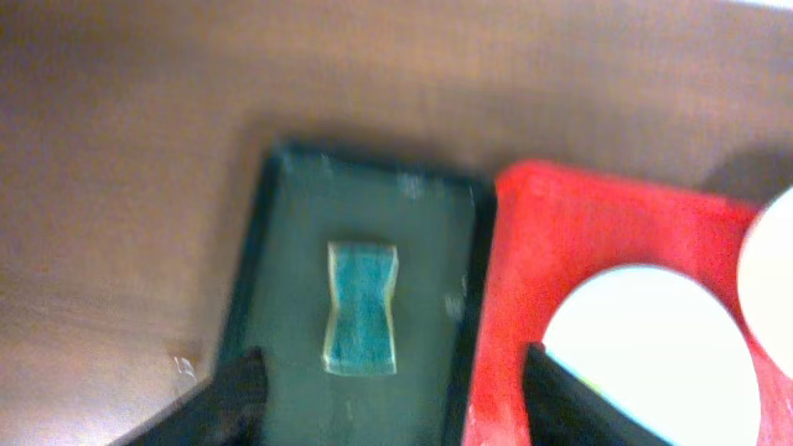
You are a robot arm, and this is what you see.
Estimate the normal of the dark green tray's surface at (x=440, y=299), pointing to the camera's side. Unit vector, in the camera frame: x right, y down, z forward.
(0.08, -0.15, -0.99)

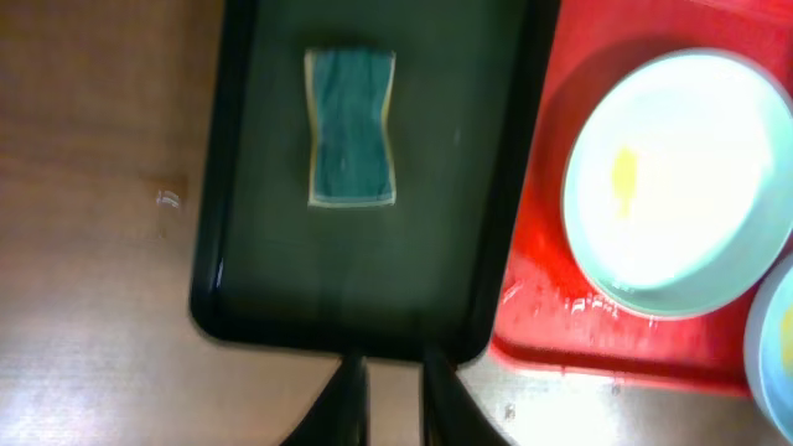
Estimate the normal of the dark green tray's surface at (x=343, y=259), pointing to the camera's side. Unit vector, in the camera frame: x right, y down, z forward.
(0.13, 0.14, -0.98)

